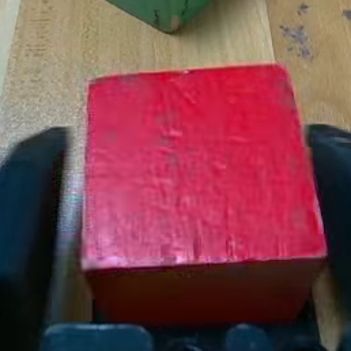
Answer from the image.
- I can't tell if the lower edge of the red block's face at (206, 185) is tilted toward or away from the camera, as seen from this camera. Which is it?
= toward
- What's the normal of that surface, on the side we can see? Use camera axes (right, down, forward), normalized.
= (-0.03, -0.42, -0.91)
